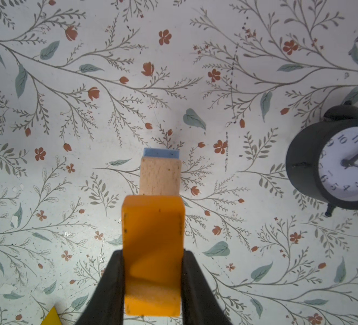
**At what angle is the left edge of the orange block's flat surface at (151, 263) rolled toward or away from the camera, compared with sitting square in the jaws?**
3° away

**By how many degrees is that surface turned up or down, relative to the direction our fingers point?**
15° up

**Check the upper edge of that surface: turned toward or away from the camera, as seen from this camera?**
Toward

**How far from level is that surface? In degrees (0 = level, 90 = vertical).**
7°

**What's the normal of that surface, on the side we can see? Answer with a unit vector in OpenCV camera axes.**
x=0.10, y=0.22, z=-0.97

